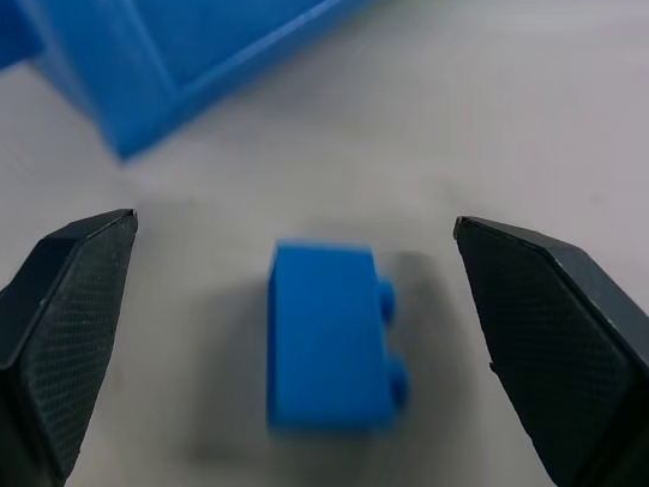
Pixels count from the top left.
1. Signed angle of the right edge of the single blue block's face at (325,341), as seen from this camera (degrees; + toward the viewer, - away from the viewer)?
-7
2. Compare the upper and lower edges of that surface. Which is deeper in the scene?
upper
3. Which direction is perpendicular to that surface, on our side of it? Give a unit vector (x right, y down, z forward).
x=0.12, y=-0.46, z=-0.88
